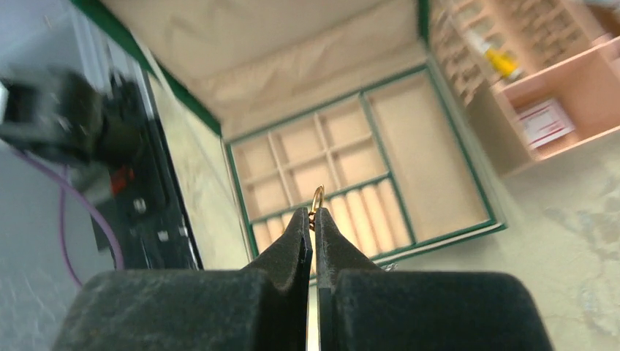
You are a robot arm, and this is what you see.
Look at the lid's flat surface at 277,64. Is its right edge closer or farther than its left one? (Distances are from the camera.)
Farther

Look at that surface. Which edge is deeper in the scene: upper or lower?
Lower

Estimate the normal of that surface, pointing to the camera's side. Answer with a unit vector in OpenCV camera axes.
[0.19, 0.82, -0.54]

